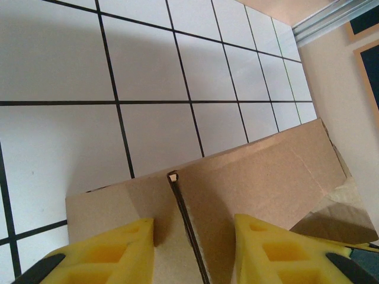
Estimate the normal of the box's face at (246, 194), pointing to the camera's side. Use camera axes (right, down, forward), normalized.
x=0.63, y=-0.24, z=-0.74
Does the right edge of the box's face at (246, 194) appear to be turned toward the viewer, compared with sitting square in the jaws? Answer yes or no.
No.
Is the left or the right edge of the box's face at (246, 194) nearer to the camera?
Left.
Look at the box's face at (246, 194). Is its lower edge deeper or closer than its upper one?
Closer.
